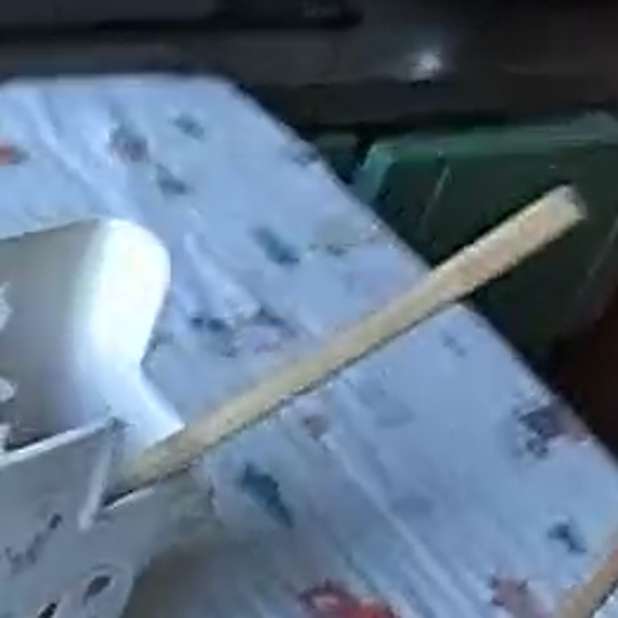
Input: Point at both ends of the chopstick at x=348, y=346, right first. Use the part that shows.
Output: x=580, y=198 and x=110, y=488
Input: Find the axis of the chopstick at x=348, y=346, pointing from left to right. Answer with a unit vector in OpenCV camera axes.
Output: x=0.70, y=-0.45, z=-0.55
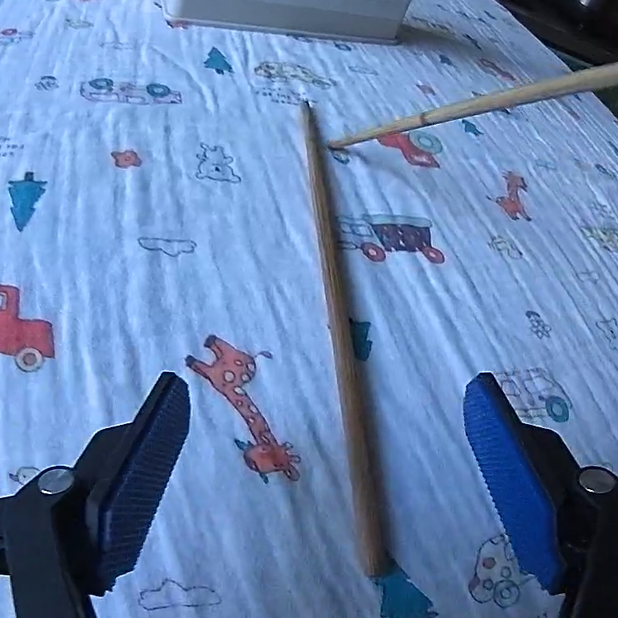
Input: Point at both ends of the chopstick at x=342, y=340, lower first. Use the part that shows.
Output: x=378, y=576 and x=306, y=103
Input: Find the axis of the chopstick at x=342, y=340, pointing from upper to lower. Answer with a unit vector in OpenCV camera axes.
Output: x=0.09, y=0.84, z=-0.54
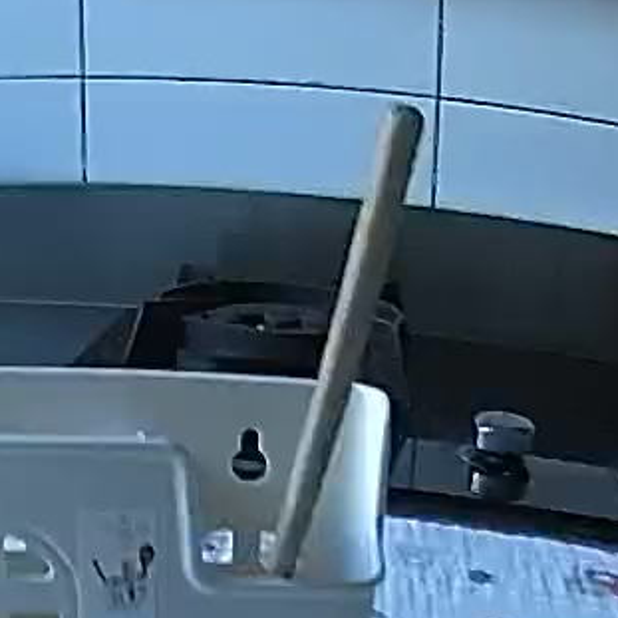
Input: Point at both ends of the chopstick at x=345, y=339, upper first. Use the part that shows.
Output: x=408, y=104 and x=277, y=576
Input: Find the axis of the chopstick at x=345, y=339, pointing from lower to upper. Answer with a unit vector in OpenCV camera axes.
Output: x=0.20, y=-0.78, z=-0.60
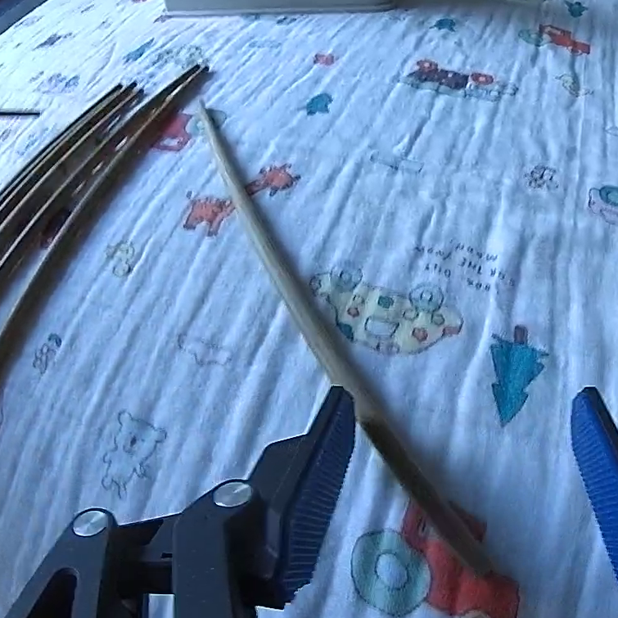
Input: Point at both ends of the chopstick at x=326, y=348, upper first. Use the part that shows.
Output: x=195, y=105 and x=485, y=574
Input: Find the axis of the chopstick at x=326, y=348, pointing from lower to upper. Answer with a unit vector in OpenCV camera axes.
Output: x=-0.43, y=-0.71, z=0.55
